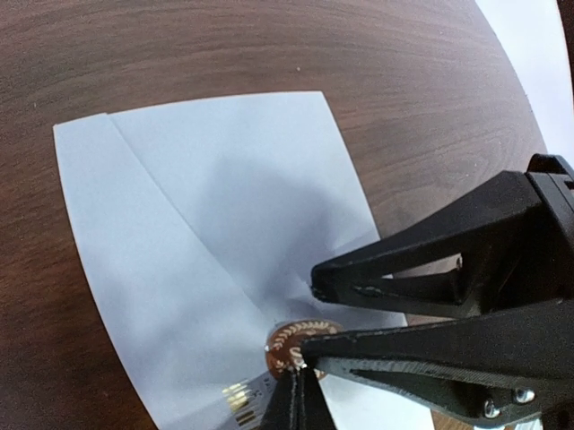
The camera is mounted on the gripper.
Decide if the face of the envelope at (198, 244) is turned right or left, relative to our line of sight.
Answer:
Right
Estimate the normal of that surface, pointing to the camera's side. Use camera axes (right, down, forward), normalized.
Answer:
[0.48, -0.21, -0.85]
